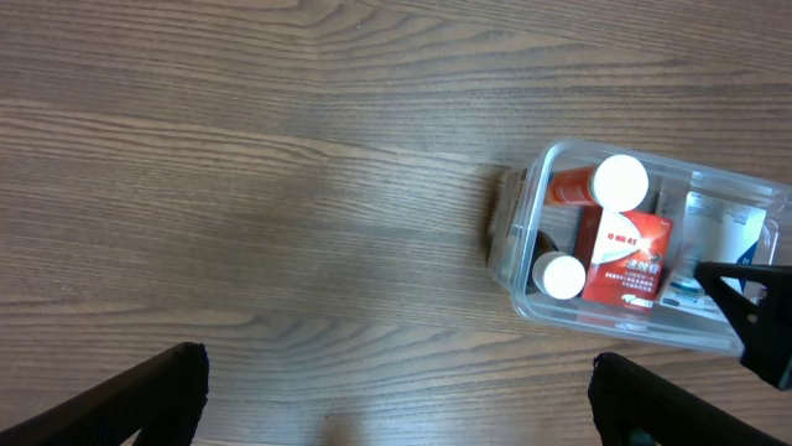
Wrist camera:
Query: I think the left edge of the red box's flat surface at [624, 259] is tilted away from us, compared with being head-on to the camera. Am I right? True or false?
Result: false
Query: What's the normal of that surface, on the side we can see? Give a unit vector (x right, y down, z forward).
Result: (0.07, 0.08, -0.99)
